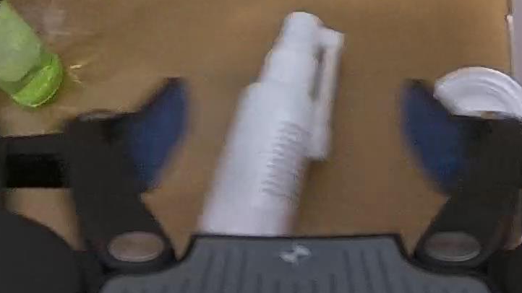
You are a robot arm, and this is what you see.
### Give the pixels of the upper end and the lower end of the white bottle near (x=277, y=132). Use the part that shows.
(x=318, y=17) and (x=235, y=244)

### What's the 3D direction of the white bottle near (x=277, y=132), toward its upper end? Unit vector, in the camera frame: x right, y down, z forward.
[0.33, -0.88, 0.35]

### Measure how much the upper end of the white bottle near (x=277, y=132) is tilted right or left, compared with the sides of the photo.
Right by 20 degrees

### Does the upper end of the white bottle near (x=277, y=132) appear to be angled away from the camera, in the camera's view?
Yes

